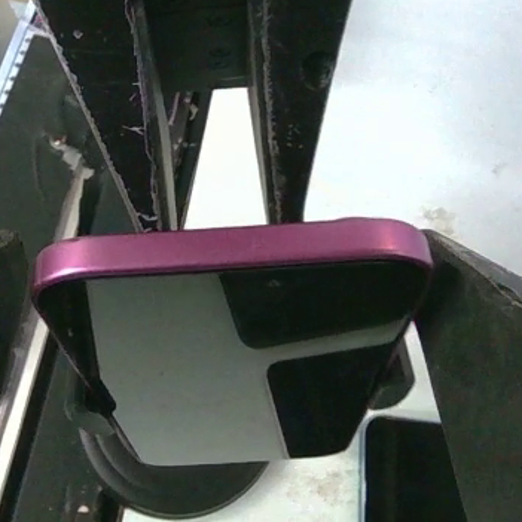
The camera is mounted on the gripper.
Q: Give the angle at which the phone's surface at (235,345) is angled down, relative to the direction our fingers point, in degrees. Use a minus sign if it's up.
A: 2
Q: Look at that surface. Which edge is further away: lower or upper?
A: The lower edge.
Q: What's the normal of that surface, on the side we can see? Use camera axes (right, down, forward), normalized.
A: (0.09, 0.87, -0.49)
